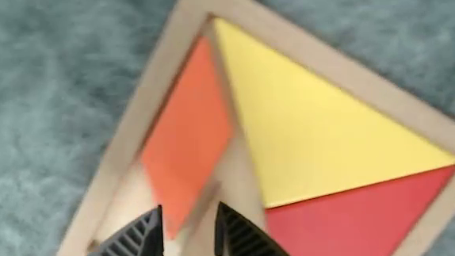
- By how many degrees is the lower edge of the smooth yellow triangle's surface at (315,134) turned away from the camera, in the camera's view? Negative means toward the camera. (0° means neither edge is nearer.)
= 10
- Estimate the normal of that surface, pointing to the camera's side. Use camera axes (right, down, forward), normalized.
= [-0.04, 0.15, -0.99]
